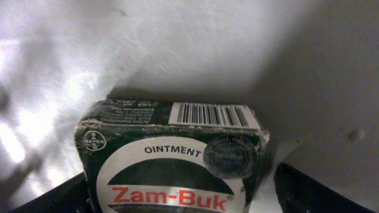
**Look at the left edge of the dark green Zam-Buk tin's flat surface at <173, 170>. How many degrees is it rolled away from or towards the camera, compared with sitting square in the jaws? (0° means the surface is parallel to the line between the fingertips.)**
1 degree away.

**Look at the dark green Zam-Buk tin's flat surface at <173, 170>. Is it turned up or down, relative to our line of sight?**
Down.

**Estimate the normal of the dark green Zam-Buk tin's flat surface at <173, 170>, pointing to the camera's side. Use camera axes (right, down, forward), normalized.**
(-0.03, 0.33, -0.94)

